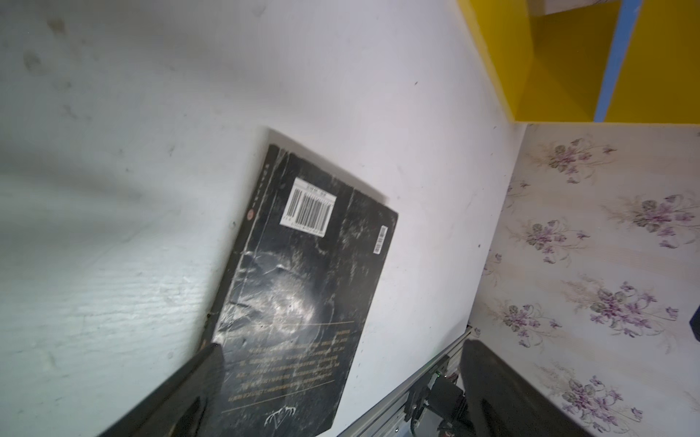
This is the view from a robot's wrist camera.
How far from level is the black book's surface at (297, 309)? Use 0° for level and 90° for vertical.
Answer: 4 degrees.
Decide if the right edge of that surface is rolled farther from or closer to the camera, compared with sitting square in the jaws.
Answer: Farther.
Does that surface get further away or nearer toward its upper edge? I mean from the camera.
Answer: Nearer.
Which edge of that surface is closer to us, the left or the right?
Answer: Left.
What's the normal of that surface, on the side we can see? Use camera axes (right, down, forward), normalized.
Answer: [0.69, 0.22, -0.69]
